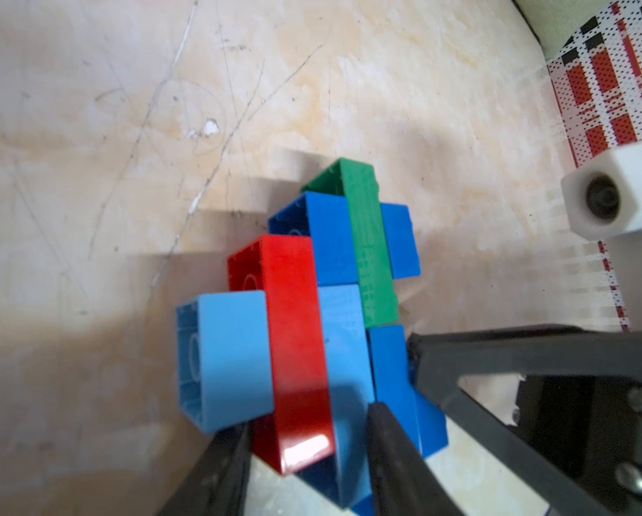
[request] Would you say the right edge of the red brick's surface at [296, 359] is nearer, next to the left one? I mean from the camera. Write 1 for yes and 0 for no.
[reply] 0
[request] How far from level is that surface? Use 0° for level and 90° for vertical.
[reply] 3 degrees
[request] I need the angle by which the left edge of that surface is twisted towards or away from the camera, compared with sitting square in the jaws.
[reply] towards by 31 degrees
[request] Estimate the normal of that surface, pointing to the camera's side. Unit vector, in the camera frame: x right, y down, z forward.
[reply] x=0.55, y=-0.20, z=-0.81
